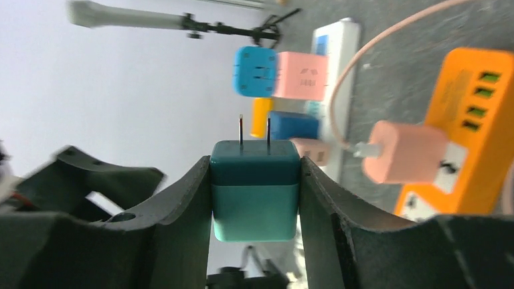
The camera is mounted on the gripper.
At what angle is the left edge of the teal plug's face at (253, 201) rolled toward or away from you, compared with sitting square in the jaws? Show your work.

Normal (right, down, forward): [0.00, 0.38, -0.92]
Line between the fingertips: [1.00, 0.00, -0.01]
Result: 1 degree toward me

